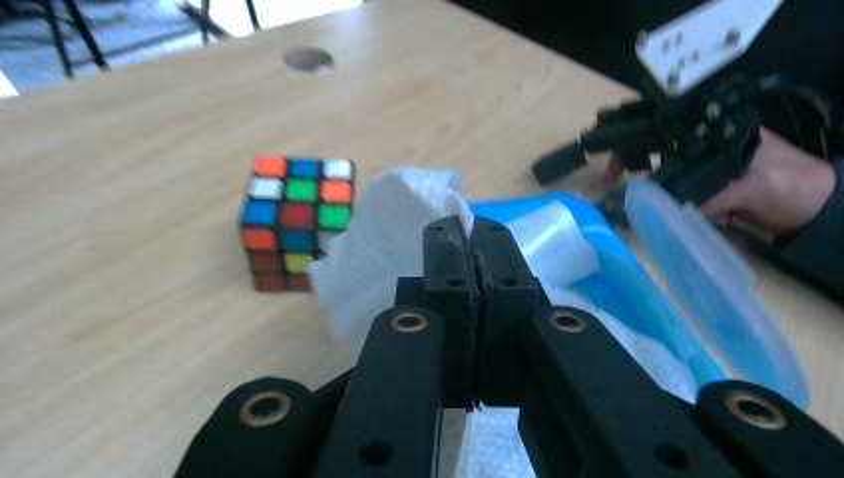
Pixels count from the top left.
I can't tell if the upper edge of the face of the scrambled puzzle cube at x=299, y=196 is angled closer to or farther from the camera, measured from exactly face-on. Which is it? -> farther
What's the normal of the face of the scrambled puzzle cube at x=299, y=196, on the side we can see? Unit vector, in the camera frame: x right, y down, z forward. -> (0.13, -0.65, -0.75)
